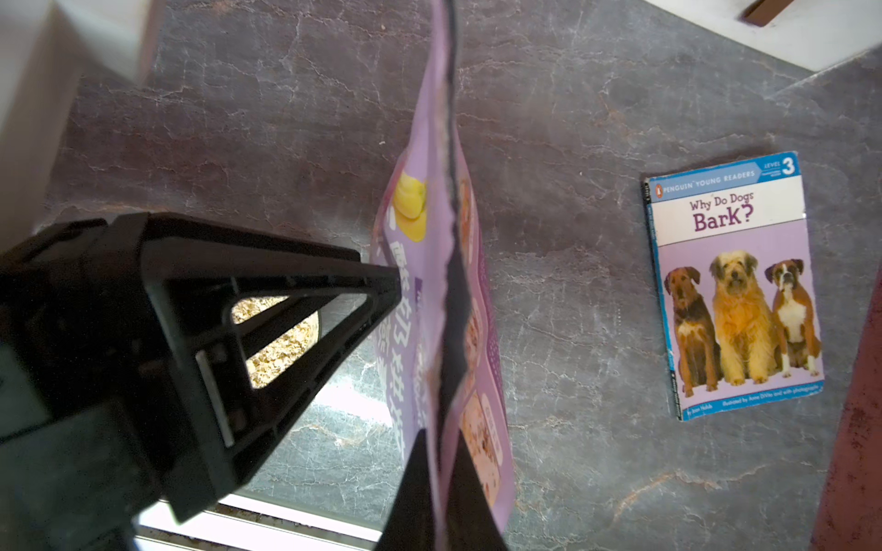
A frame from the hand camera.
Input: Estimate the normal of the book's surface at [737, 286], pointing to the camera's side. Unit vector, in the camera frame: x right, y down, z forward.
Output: (0.01, 0.05, -1.00)
